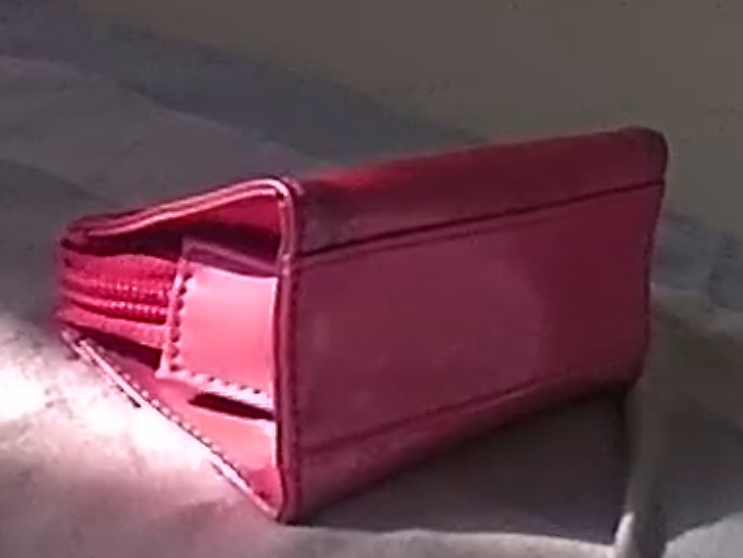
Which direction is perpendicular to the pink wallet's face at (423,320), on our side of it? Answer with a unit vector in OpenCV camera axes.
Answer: (0.69, 0.19, -0.70)
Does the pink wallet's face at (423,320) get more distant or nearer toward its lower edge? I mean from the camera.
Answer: more distant
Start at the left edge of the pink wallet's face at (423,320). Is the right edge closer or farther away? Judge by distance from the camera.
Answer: farther away
